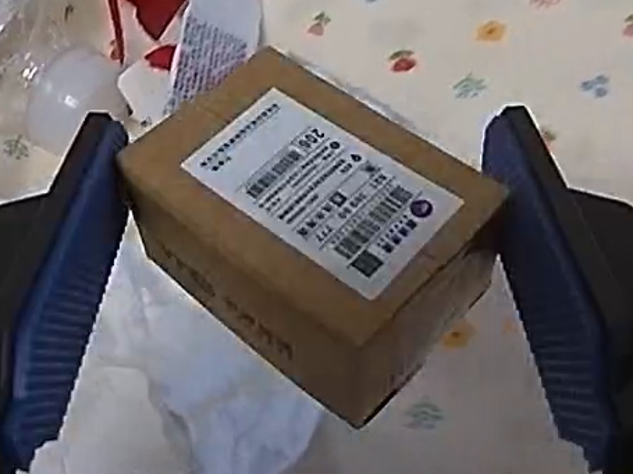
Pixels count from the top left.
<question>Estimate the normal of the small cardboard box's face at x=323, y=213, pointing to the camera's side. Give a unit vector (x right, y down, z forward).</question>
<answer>[-0.07, -0.52, -0.85]</answer>
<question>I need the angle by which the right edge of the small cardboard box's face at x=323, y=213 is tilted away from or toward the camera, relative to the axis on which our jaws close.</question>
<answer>Toward the camera by 5°.</answer>
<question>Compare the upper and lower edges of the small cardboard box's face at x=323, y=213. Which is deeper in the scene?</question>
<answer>The upper edge.</answer>
